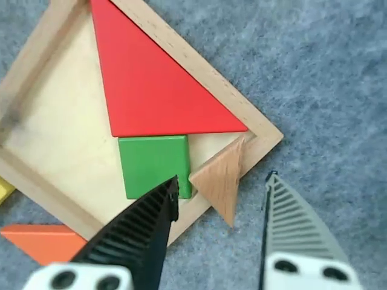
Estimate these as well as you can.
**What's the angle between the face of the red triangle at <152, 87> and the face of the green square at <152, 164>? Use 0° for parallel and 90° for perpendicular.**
3 degrees

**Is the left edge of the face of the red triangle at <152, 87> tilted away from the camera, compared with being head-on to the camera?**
yes

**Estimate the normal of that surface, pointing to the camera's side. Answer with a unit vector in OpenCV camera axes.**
[-0.07, 0.29, -0.95]

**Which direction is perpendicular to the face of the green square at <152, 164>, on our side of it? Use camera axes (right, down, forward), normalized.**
[-0.10, 0.32, -0.94]

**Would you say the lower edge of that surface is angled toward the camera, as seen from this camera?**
no

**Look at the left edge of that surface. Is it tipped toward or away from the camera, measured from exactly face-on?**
away

